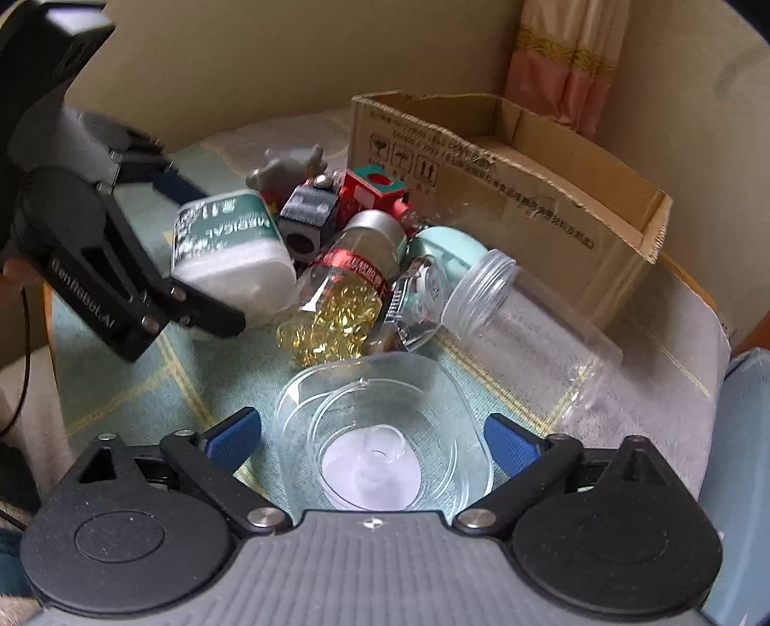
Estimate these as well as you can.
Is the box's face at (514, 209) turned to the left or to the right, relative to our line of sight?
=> To the left.
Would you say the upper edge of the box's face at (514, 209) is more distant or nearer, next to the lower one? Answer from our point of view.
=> Nearer.
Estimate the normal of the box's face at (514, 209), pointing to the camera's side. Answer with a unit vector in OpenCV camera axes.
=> (-0.70, 0.46, -0.55)
